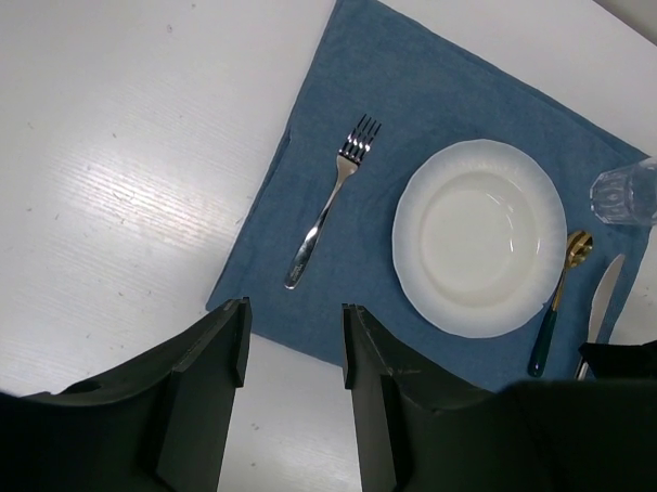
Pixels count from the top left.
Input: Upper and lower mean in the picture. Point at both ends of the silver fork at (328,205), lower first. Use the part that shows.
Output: (287,288) and (371,117)
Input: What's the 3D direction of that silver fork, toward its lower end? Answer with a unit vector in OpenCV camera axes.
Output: (-0.43, 0.89, -0.11)
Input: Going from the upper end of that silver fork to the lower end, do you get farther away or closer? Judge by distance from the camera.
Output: Closer.
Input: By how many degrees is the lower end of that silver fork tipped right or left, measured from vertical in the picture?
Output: 26° left.
